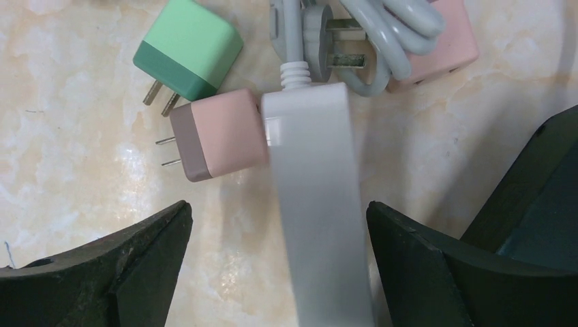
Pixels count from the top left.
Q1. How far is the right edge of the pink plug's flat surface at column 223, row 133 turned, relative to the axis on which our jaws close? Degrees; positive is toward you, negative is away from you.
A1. 2

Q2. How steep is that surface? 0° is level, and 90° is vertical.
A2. 5°.

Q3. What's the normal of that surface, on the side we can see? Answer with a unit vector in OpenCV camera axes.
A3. [-0.02, 0.06, -1.00]

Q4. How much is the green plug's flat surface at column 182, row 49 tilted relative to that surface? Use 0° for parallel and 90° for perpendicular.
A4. 3°.

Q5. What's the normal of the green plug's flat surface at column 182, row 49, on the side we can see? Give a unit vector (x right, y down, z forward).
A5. [-0.05, 0.01, -1.00]

